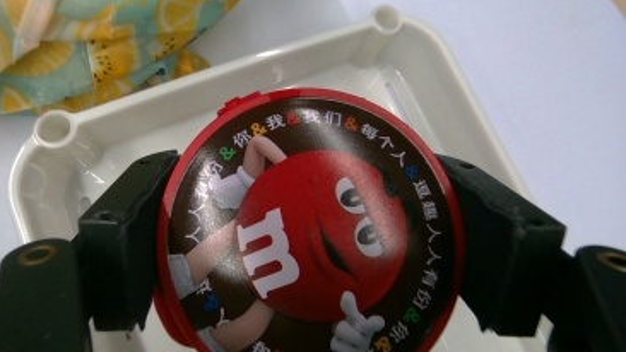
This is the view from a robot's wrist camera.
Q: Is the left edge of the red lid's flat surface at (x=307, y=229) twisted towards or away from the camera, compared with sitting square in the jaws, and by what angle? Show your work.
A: Normal (right, down, forward): [0.15, -0.03, -0.99]
Line between the fingertips: [0.99, 0.00, 0.14]
Result: 1° towards the camera
